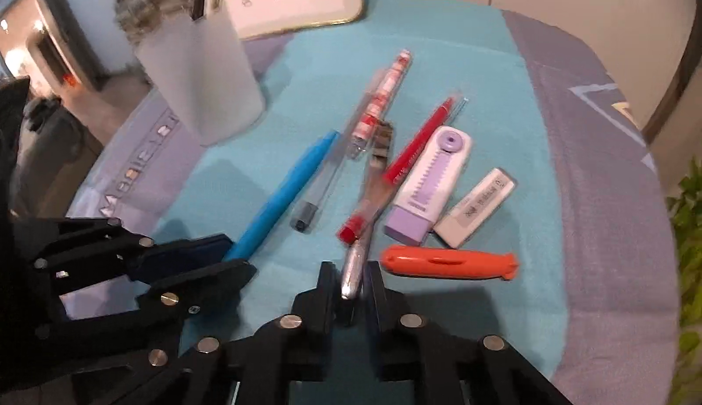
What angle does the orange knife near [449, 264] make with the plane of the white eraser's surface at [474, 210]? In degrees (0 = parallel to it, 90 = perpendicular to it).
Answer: 3 deg.
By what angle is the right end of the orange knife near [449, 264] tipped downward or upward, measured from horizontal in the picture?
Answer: 3 deg down.
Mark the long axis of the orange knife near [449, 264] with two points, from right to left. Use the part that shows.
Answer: [519, 267] and [379, 259]
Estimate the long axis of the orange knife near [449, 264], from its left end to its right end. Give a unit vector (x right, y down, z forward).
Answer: x=0.99, y=0.08, z=-0.14
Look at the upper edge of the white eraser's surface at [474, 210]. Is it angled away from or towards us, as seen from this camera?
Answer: Away.
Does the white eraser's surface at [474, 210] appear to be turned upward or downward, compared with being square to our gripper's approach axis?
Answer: Up.
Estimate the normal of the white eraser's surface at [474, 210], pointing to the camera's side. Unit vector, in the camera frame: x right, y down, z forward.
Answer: x=-0.13, y=-0.46, z=-0.88
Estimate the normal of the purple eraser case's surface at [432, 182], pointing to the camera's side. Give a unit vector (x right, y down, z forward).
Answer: x=-0.12, y=-0.49, z=-0.86
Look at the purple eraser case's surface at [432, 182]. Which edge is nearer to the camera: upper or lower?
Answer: Lower.
